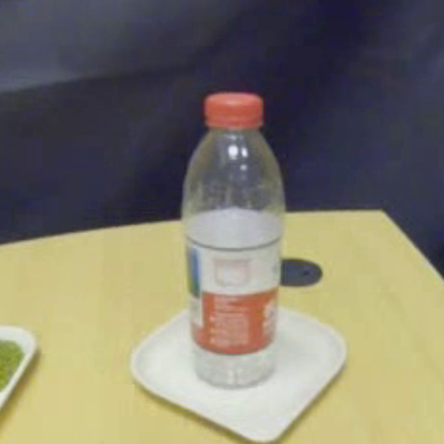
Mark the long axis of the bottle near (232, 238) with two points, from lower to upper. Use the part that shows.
(233, 387) and (231, 92)
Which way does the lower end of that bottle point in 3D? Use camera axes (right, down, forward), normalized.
(0.02, 0.98, 0.22)
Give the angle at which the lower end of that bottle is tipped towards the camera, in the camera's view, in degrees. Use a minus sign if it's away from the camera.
-16
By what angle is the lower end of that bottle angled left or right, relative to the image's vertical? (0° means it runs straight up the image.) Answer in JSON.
{"direction": "none", "degrees": 0}
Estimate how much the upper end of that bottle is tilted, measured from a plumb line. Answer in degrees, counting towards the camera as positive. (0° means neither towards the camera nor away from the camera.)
-10
